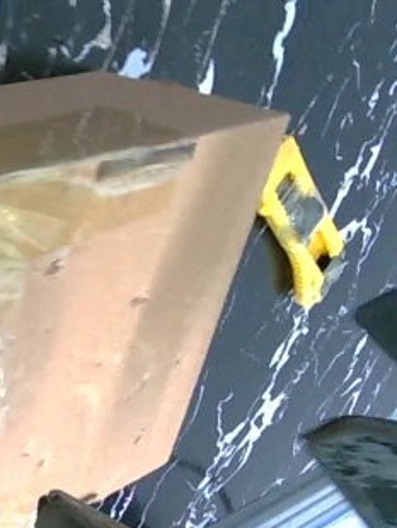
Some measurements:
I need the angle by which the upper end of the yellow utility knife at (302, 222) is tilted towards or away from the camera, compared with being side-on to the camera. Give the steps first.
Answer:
Ends: upper (273, 142); lower (330, 301)
Axis, lower to upper (right, down, forward): (-0.27, -0.43, -0.86)
Result: 61° towards the camera
